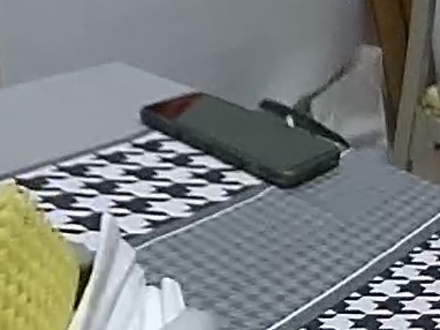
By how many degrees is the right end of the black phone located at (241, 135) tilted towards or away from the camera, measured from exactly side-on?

31° towards the camera

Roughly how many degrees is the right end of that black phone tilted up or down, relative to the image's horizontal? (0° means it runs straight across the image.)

20° down

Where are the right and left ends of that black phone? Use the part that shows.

(336, 170) and (144, 101)

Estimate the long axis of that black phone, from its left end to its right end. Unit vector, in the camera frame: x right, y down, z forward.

x=0.80, y=0.31, z=-0.51

